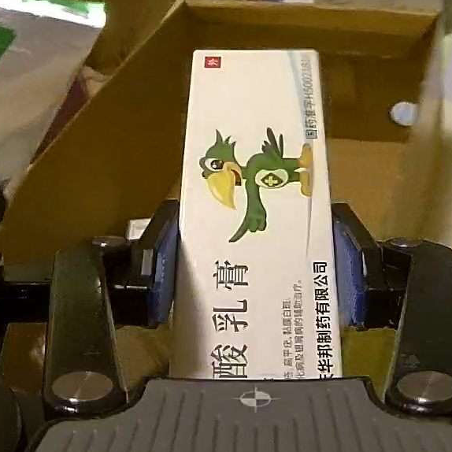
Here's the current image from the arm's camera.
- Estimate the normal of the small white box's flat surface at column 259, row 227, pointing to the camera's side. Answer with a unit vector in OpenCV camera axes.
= [-0.05, -0.43, -0.90]
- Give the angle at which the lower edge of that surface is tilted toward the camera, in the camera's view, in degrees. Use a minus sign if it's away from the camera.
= 25
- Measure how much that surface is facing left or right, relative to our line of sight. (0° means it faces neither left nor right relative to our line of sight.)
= 0 deg
